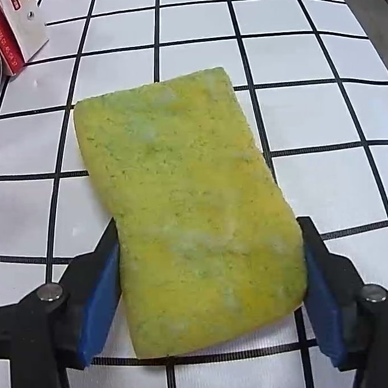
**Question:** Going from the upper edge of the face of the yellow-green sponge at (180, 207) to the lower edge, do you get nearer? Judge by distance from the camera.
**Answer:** Yes.

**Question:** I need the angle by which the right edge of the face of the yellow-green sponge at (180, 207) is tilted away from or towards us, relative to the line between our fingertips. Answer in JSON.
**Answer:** {"direction": "towards", "degrees": 1}

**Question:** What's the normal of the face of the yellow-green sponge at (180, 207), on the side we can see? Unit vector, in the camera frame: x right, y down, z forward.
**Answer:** x=-0.04, y=-0.38, z=-0.92

